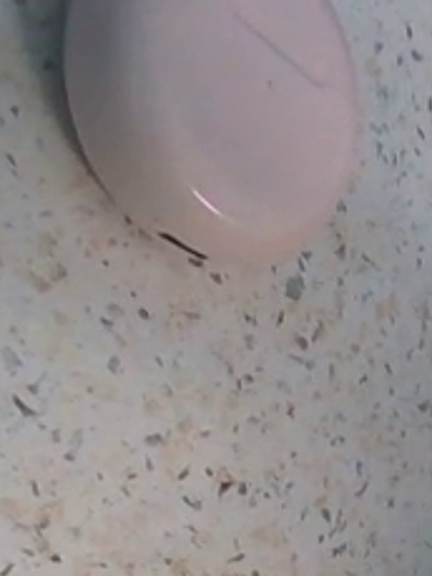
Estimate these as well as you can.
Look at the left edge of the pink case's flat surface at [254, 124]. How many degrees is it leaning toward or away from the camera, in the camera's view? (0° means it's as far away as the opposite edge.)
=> toward by 40 degrees
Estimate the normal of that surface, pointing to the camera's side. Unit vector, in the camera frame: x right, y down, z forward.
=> [0.61, 0.00, -0.79]
